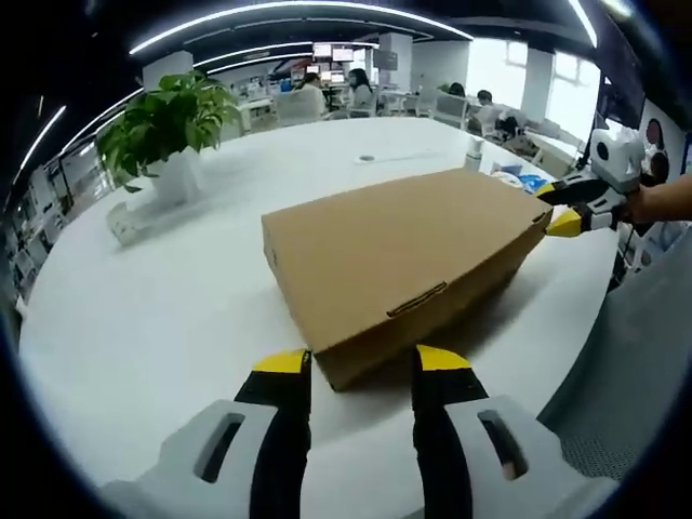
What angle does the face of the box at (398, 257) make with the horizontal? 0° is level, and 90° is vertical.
4 degrees
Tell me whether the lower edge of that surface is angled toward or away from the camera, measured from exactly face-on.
toward
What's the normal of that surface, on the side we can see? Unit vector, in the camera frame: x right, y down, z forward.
(-0.07, -0.74, -0.67)
